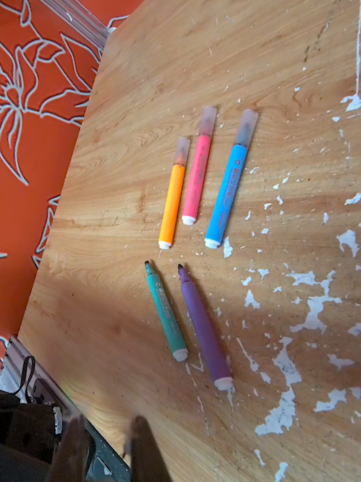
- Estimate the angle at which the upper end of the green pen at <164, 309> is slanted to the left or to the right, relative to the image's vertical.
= to the left by 20 deg
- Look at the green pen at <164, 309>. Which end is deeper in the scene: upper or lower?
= the upper end
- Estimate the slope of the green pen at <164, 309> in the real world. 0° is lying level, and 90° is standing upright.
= 0 deg
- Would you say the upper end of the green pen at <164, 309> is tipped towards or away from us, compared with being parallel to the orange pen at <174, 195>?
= away from us
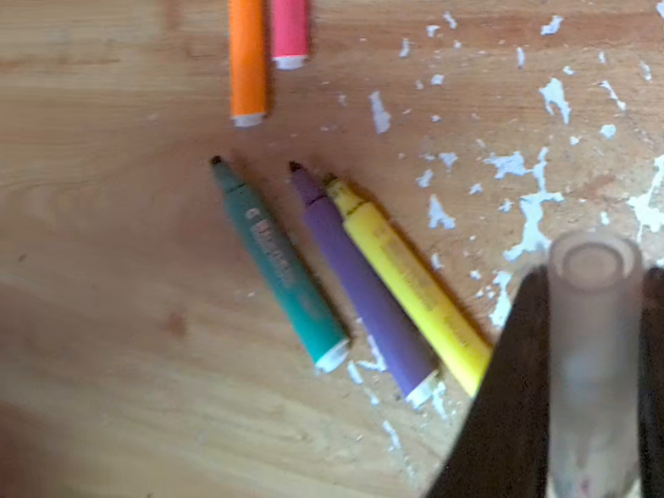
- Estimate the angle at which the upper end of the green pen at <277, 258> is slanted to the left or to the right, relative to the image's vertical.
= to the left by 31 deg
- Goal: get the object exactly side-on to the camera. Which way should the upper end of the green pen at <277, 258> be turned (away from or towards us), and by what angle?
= turn it towards us by 21 deg
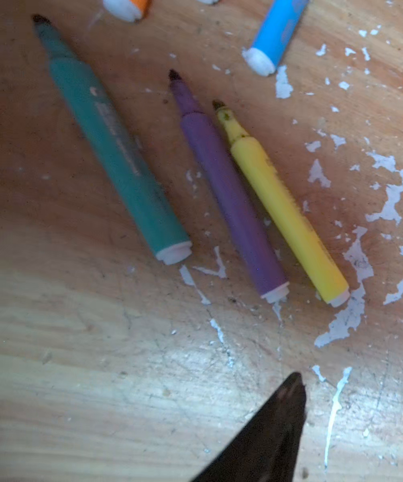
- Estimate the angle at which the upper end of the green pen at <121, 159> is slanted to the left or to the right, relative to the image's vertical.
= to the left by 28 deg
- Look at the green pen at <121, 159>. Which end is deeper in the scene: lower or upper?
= the upper end
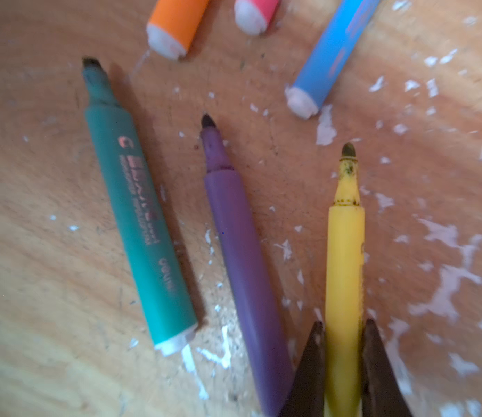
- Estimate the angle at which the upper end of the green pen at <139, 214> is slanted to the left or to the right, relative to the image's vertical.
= to the left by 17 deg
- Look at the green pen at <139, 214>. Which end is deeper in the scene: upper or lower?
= the upper end
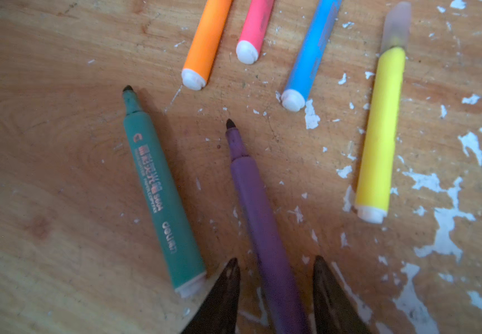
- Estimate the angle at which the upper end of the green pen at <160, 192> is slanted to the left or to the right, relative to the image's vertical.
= to the left by 18 deg
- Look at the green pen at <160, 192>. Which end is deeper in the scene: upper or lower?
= the upper end
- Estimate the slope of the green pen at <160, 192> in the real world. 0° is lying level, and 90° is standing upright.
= 1 deg
